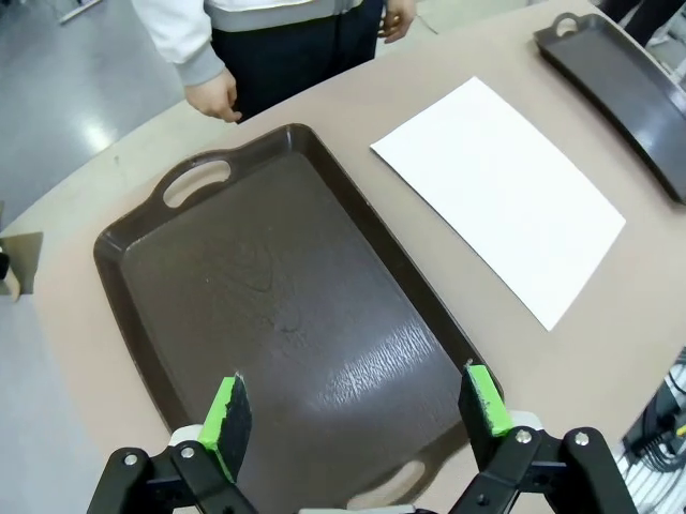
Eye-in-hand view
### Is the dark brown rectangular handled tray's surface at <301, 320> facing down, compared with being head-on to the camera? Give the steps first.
Normal (right, down, forward): x=0.03, y=-0.33, z=-0.94
Result: no

